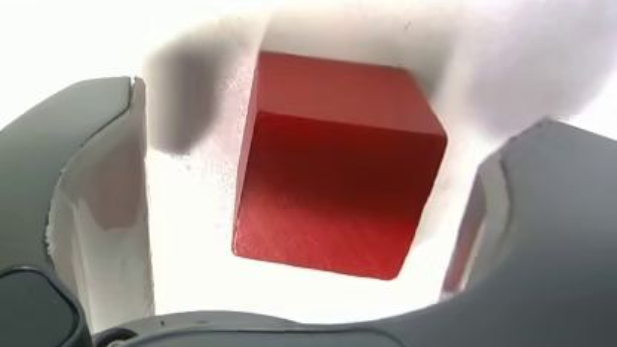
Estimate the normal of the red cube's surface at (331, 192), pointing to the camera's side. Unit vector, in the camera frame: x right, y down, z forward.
[0.07, 0.48, -0.88]
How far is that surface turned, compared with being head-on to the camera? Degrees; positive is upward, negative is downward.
-30
